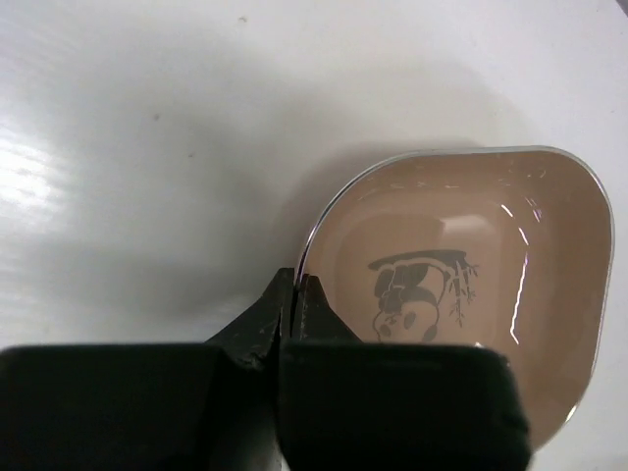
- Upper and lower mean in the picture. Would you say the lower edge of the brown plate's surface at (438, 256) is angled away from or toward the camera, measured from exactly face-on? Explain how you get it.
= Normal (right, down, forward): (0.37, 0.16, -0.91)
Result: Away from the camera
